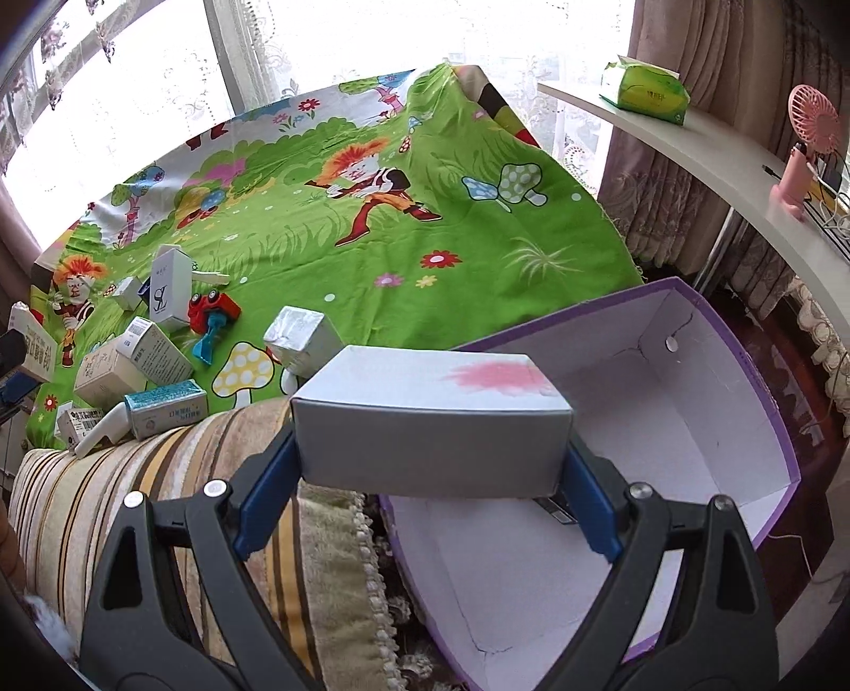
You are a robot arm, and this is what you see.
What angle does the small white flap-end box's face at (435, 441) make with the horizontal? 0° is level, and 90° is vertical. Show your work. Normal (right, down, forward): (-0.05, 0.21, -0.98)
Up: (-0.12, -0.57, -0.81)
Result: 47°
